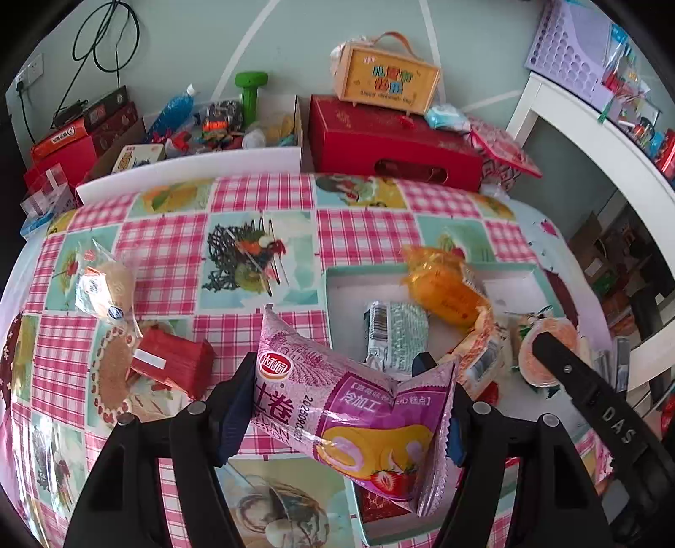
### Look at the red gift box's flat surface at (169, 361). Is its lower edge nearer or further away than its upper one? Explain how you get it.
Normal (right, down, forward): [0.17, -0.56, -0.81]
Result: nearer

